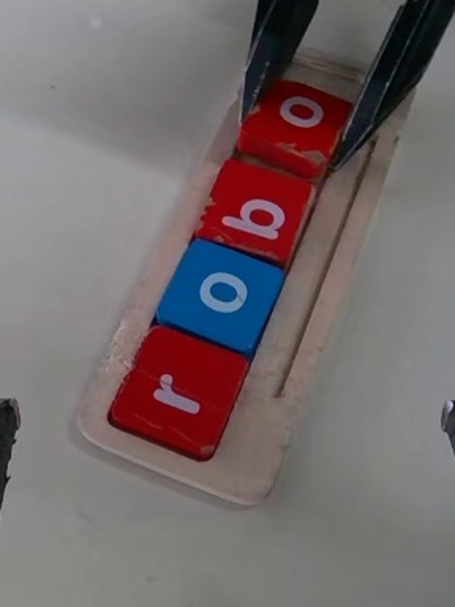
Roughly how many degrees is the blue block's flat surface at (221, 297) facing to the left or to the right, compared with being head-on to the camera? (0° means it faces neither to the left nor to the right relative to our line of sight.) Right by 2 degrees.
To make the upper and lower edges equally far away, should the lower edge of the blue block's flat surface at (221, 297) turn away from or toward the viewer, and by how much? Turn it away from the viewer by 29 degrees.
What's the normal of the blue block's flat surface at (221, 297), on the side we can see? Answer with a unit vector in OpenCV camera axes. x=0.05, y=-0.47, z=-0.88
